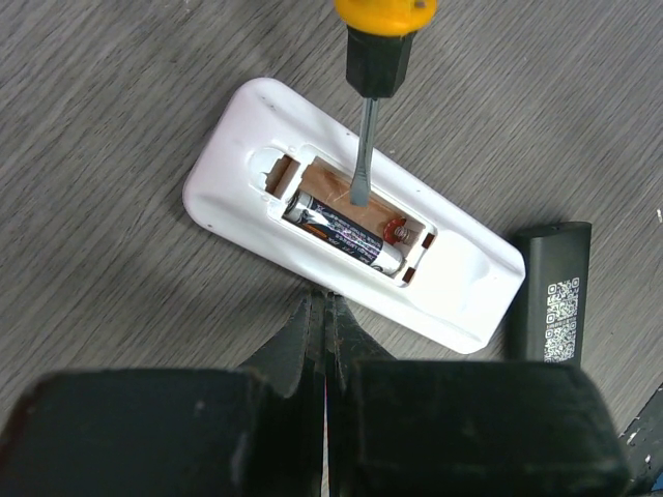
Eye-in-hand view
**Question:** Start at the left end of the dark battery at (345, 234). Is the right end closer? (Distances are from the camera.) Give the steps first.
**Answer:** Ends: right (400, 267); left (289, 201)
Axis, left to right (right, down, forward): x=0.81, y=0.47, z=0.35
Result: Nope.

